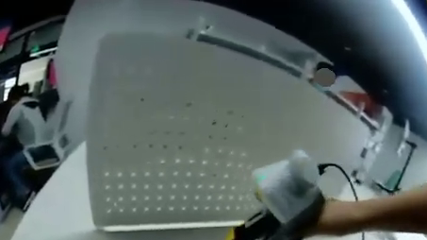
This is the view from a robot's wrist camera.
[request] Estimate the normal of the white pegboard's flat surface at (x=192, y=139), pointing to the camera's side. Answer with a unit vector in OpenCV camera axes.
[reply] [0.32, 0.17, -0.93]
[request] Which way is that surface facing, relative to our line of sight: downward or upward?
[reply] Down
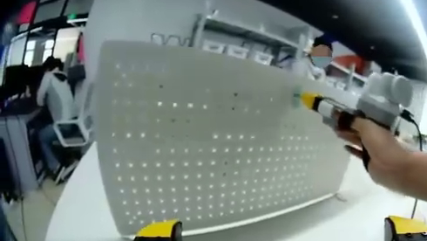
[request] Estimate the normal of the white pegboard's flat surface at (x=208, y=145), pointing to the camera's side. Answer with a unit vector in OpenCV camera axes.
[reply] [0.29, 0.25, -0.92]
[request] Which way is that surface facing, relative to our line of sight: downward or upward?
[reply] Down
